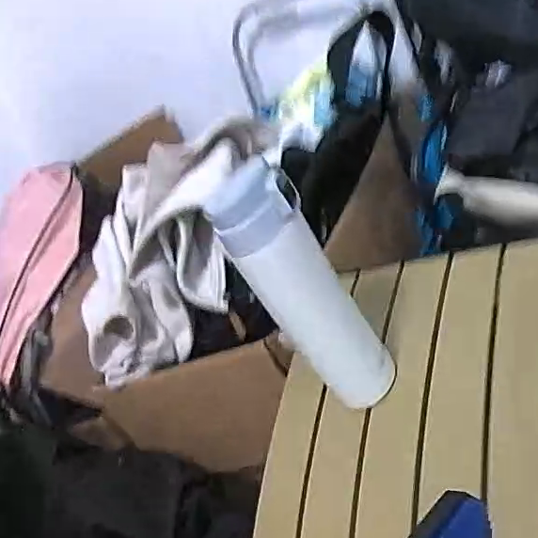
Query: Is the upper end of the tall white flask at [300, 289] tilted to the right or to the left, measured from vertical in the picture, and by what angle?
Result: 33 deg to the left
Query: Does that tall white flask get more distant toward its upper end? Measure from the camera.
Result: no
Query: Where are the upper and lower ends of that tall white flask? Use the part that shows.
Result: [231, 172] and [380, 399]
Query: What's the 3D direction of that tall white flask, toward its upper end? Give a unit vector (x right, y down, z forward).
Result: (-0.53, -0.70, -0.48)
